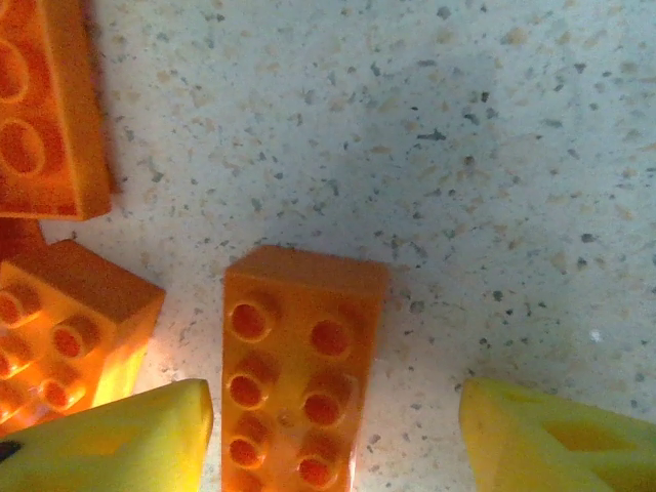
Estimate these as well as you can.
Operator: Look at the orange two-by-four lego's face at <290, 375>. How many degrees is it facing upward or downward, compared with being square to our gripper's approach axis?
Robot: 8° upward
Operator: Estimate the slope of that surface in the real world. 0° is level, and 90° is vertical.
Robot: 1°
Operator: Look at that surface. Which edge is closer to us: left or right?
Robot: the right edge
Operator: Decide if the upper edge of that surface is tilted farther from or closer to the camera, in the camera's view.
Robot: closer to the camera
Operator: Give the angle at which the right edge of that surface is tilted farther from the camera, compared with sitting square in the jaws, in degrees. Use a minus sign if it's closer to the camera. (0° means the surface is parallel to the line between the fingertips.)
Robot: -11
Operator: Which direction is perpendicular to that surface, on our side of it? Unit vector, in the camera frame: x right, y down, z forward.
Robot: x=-0.20, y=0.29, z=-0.94
